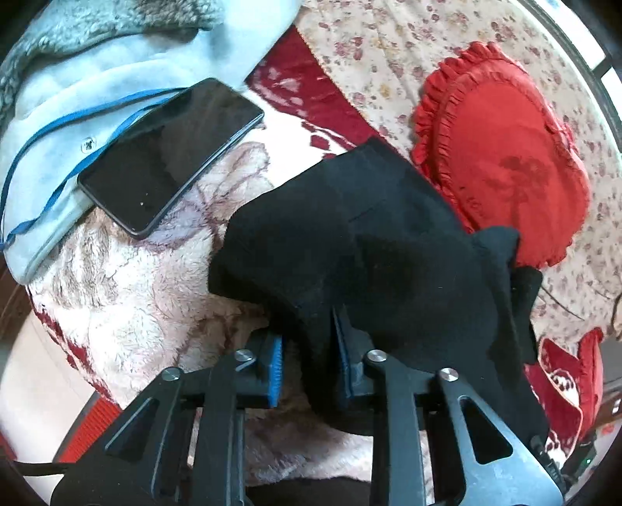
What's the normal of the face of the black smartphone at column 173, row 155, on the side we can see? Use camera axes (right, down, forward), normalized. [0.50, -0.27, -0.82]
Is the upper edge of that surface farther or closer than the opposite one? Farther
